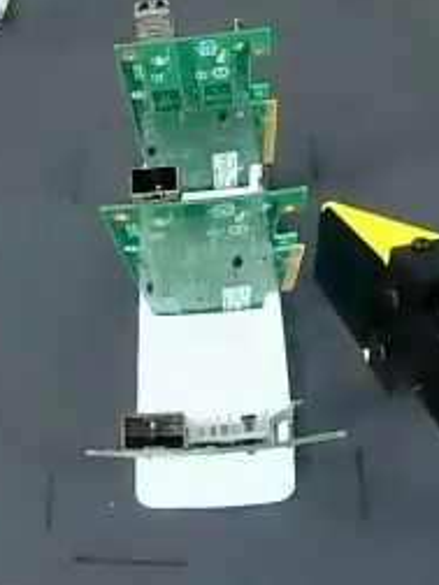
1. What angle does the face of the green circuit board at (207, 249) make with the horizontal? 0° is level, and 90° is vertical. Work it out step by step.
Normal (right, down, forward): (0.06, 0.95, -0.32)
Up: (-0.04, -0.30, -0.95)
Result: 89 degrees
